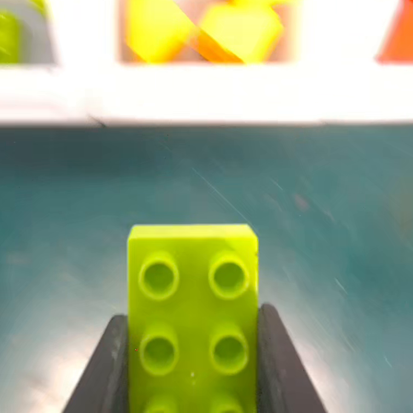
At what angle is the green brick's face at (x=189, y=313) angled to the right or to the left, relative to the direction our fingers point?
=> Right by 2 deg.
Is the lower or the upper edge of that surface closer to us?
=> Upper.
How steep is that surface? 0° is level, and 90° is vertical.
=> 5 deg.
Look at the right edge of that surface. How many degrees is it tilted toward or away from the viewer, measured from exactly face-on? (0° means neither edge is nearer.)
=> Away by 3 deg.
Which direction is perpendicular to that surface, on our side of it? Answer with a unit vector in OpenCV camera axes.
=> x=0.10, y=0.13, z=-0.99
